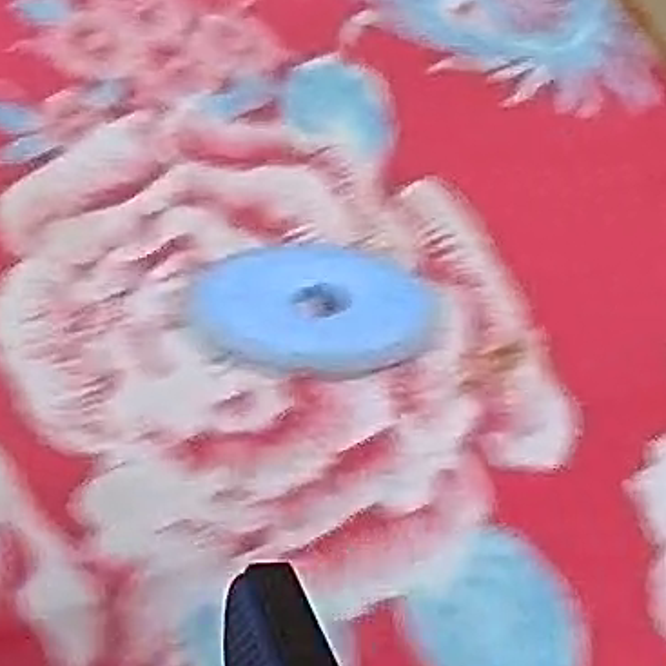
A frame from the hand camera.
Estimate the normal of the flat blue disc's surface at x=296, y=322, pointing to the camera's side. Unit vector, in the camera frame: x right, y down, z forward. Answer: x=0.29, y=-0.55, z=-0.78
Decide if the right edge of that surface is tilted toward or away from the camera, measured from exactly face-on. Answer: Away from the camera
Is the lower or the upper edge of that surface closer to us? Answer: The lower edge
